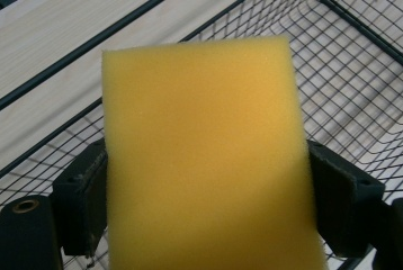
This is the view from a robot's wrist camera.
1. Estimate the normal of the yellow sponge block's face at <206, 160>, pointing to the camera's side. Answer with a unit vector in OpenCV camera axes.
[0.07, -0.14, -0.99]
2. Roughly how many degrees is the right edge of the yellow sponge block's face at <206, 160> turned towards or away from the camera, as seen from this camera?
Away by 5 degrees.
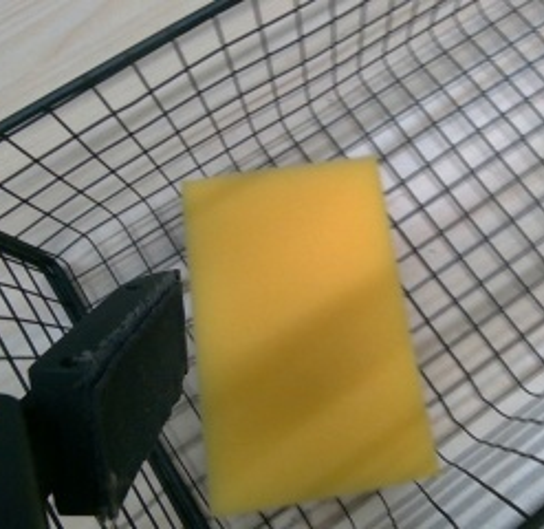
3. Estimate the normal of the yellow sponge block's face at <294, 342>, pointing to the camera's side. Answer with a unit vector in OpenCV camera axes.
[-0.13, -0.25, -0.96]
